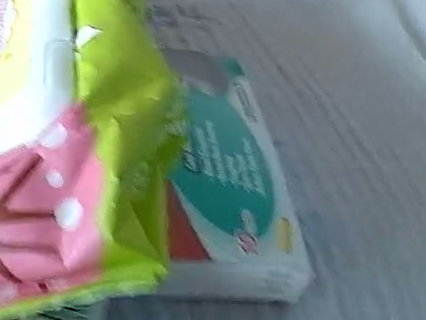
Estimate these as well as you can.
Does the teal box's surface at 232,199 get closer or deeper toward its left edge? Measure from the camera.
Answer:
closer
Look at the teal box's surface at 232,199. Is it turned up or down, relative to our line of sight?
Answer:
up
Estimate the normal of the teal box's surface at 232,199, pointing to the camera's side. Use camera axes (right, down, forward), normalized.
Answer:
x=0.27, y=-0.69, z=-0.67
